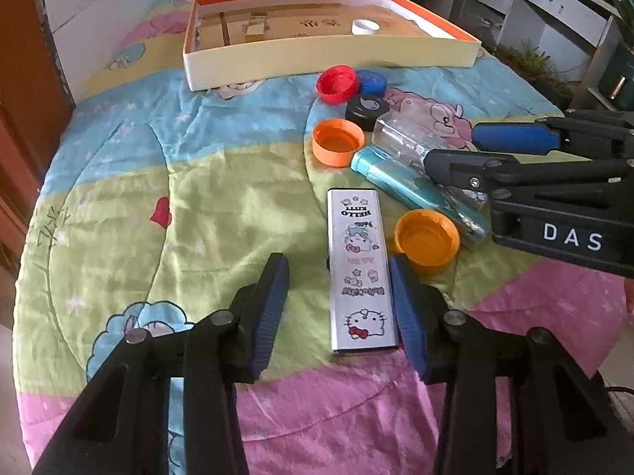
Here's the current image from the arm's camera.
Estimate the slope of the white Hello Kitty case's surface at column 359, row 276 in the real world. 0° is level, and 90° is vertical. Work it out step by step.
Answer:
Normal (right, down, forward): (-0.03, -0.49, -0.87)
Up: (0.04, -0.51, -0.86)
Result: 4°.
